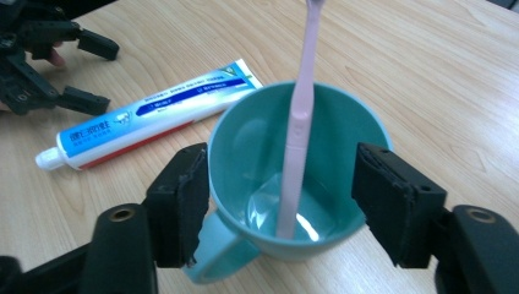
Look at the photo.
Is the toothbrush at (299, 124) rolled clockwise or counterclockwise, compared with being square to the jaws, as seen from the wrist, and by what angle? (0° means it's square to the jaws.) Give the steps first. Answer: Ends: lower (284, 238); upper (315, 0)
Axis, upper to lower (right, down, forward): x=-0.08, y=0.95, z=0.31
Fingers: x=-0.01, y=-0.31, z=0.95
Result: 4° clockwise
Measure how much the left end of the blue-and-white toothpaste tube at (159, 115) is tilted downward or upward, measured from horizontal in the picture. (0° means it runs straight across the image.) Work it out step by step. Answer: Ends: left (38, 166); right (256, 73)
Result: 23° downward
